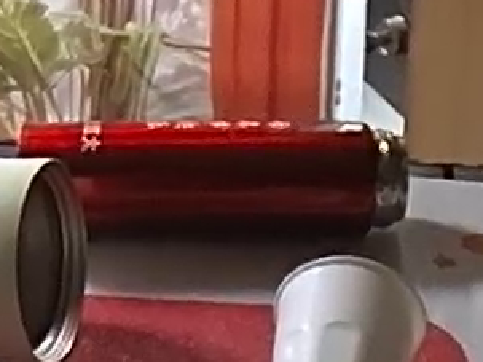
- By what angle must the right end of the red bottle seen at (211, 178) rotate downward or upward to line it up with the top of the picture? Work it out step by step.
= Ends: right (406, 187); left (17, 174)
Result: turn it 2° upward
